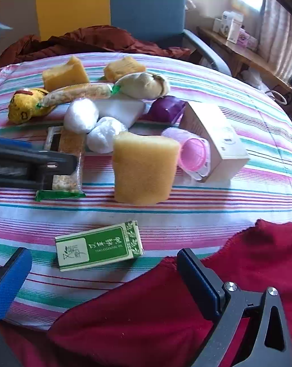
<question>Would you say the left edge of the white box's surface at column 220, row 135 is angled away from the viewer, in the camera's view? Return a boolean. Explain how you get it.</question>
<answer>Normal (right, down, forward): x=0.15, y=-0.46, z=-0.88
Result: False</answer>
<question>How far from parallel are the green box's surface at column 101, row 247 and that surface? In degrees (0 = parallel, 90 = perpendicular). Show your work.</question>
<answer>Normal (right, down, forward): x=0.19, y=-0.41, z=-0.89
Other normal: x=0.15, y=-0.46, z=-0.88
Result: 4 degrees.</answer>
